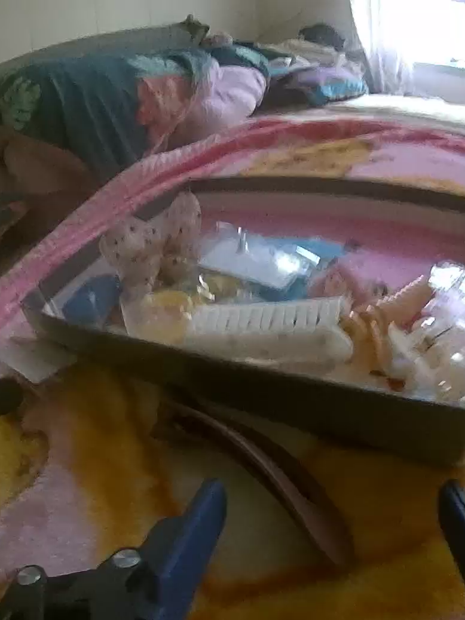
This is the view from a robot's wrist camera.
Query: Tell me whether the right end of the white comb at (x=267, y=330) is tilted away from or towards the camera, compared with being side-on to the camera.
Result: towards the camera
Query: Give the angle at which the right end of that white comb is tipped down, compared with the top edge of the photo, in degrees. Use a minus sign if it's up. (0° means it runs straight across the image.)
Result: 2
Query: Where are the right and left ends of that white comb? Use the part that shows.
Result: (x=353, y=335) and (x=182, y=328)
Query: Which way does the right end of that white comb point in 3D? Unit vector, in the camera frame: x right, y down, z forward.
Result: [0.94, 0.02, -0.34]
